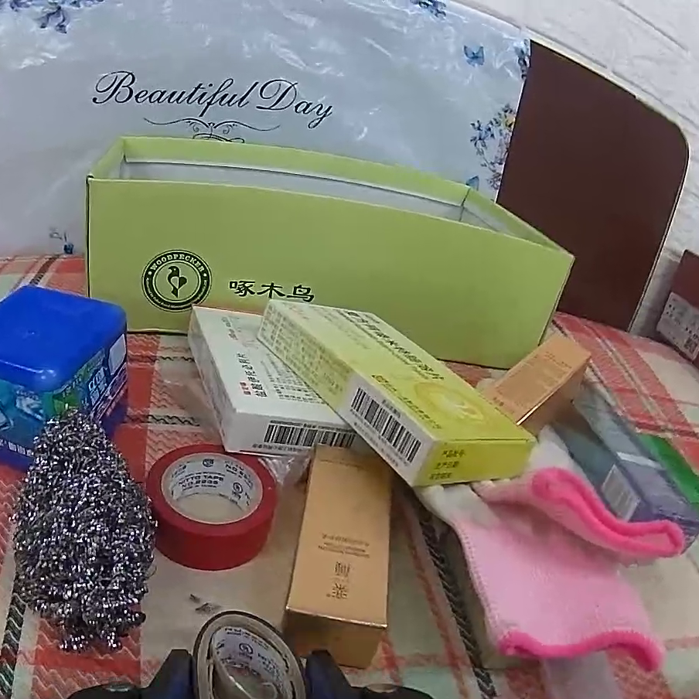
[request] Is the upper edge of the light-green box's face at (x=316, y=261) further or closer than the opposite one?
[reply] Closer.
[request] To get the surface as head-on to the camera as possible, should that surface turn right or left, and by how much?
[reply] Turn it 12 degrees left.
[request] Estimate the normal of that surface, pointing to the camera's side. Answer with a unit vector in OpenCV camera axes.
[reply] (0.22, 0.51, -0.83)
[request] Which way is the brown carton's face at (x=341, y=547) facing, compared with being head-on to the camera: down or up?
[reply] Up.
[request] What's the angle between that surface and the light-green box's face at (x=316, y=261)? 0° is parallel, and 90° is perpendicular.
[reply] 88 degrees.
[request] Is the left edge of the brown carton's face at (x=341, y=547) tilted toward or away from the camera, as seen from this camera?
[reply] Toward the camera.
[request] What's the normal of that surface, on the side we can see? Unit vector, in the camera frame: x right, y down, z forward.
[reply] (0.19, -0.87, -0.45)
